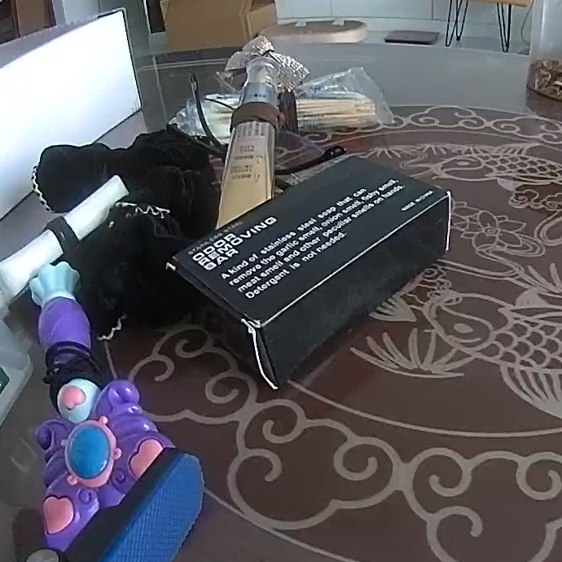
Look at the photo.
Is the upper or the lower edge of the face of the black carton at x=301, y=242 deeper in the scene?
The upper edge

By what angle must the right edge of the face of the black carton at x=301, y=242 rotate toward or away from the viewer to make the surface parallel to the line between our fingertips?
0 degrees

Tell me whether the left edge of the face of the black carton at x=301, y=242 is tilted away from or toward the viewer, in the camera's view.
Away from the viewer

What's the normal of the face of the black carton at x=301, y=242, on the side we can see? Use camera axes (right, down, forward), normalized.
x=-0.16, y=-0.74, z=-0.65

